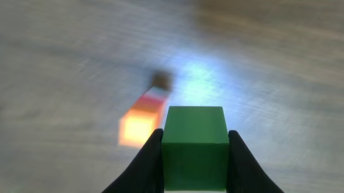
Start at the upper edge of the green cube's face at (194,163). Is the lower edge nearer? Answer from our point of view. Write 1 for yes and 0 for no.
0

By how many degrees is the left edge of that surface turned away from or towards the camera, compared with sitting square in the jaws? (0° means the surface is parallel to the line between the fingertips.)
0 degrees

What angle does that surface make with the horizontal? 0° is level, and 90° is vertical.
4 degrees

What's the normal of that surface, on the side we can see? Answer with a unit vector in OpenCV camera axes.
(-0.11, 0.32, -0.94)

